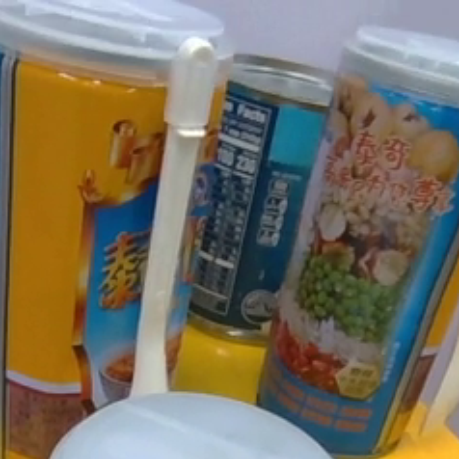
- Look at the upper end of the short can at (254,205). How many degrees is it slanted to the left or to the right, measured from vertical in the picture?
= right by 14 degrees
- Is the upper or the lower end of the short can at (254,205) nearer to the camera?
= upper
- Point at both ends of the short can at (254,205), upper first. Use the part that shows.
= (291,61) and (221,335)
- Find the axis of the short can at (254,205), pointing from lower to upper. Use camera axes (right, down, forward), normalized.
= x=0.23, y=-0.91, z=-0.34
